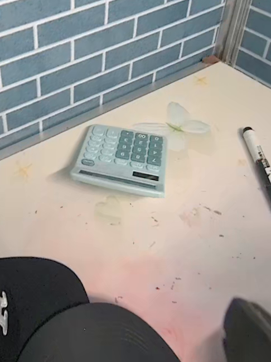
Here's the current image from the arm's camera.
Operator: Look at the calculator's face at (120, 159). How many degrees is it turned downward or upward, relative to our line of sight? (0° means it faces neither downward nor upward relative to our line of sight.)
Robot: 52 deg up.
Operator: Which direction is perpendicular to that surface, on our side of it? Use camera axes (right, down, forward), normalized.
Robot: (0.13, -0.76, -0.64)
